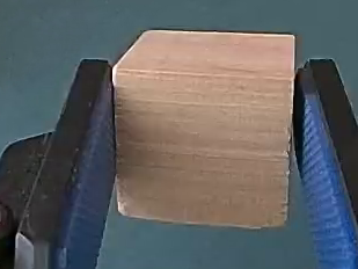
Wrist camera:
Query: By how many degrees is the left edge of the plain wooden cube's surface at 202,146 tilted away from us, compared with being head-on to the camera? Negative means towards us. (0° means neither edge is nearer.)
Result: 11
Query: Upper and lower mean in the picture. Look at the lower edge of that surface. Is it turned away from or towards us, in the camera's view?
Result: Away from us
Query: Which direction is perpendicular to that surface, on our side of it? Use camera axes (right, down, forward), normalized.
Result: x=-0.18, y=0.56, z=-0.81
